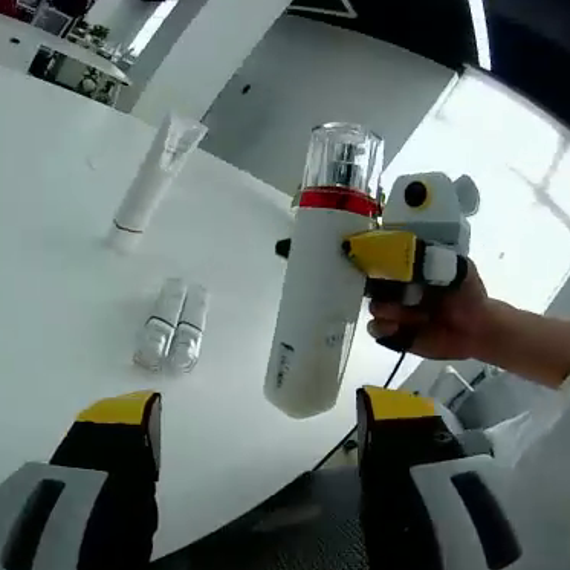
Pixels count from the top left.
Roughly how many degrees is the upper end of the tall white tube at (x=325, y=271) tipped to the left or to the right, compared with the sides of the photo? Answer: right by 10 degrees
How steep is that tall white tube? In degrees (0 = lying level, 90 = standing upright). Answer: 57 degrees
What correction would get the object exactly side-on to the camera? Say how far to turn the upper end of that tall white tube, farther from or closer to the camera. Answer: turn it farther from the camera by 1 degree
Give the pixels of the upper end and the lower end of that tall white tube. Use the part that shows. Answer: (x=346, y=123) and (x=293, y=417)
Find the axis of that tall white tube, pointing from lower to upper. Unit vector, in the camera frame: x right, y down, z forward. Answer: [0.18, -0.98, -0.08]
